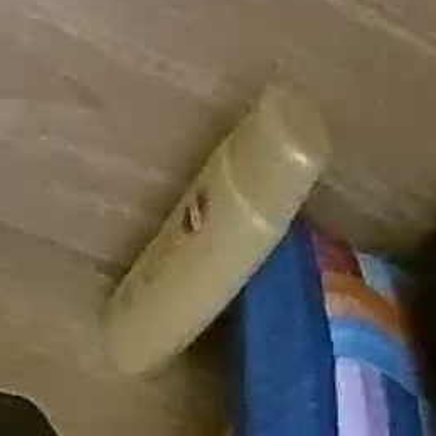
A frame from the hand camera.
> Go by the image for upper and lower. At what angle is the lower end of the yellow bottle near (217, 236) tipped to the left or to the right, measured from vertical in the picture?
left by 37 degrees
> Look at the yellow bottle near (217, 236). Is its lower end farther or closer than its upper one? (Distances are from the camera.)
farther
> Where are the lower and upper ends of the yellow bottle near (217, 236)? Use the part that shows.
(112, 363) and (312, 102)
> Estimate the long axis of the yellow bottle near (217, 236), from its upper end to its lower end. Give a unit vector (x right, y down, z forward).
x=-0.55, y=0.68, z=0.49
